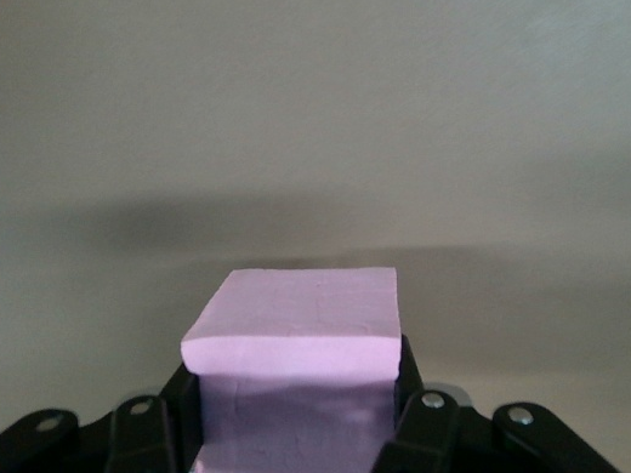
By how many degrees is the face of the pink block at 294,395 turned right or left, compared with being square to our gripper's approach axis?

3° left

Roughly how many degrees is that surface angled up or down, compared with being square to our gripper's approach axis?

3° up

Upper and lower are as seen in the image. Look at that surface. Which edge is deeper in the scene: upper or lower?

lower

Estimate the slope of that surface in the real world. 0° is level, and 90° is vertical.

7°

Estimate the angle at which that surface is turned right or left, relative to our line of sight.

8° left

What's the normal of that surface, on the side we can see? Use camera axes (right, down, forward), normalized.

x=-0.08, y=0.17, z=-0.98

